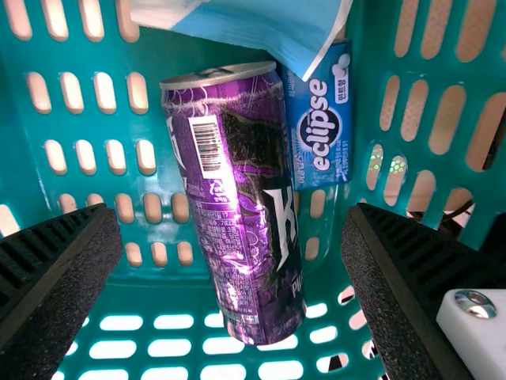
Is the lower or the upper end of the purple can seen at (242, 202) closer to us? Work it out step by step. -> Ends: lower (270, 343); upper (216, 67)
Axis, upper to lower (right, down, forward): x=0.16, y=0.89, z=0.42
Result: Upper.
